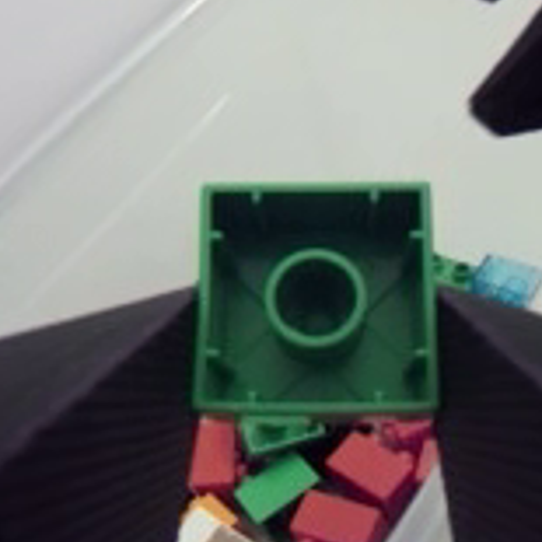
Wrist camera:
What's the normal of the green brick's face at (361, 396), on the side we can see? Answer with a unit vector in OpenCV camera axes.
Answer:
(-0.06, -0.28, -0.96)
